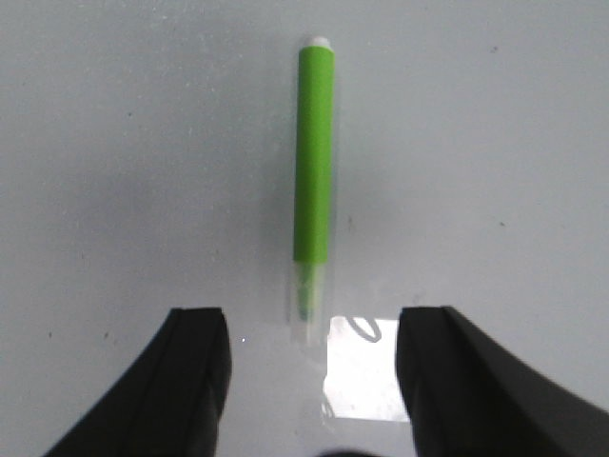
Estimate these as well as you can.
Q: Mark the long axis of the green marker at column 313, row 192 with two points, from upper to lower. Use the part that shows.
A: column 317, row 37 and column 308, row 341
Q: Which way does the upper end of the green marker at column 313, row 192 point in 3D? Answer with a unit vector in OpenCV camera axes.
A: [0.03, -0.99, -0.10]
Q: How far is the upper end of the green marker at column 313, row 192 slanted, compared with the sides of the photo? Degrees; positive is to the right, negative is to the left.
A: 2
